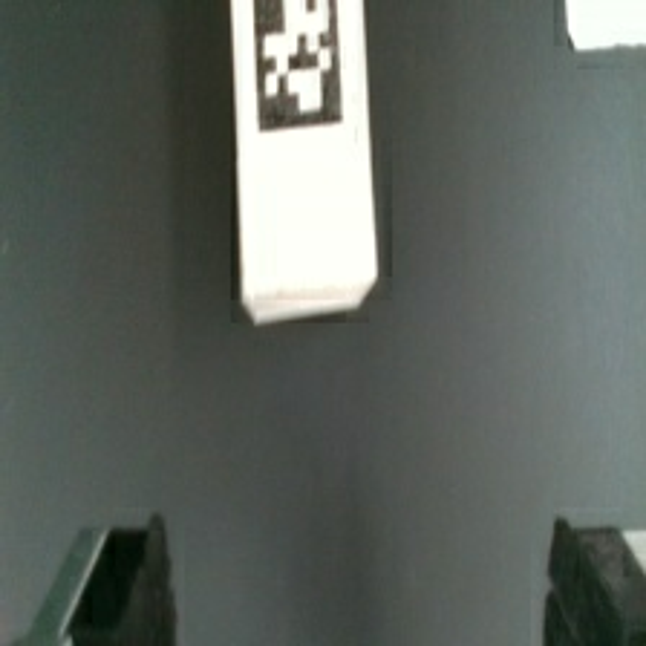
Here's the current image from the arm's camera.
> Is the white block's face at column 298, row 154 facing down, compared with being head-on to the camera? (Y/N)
N
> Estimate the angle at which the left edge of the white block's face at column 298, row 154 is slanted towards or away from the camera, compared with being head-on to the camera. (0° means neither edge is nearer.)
1 deg towards
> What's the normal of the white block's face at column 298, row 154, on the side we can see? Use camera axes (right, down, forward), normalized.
x=0.06, y=-0.11, z=-0.99
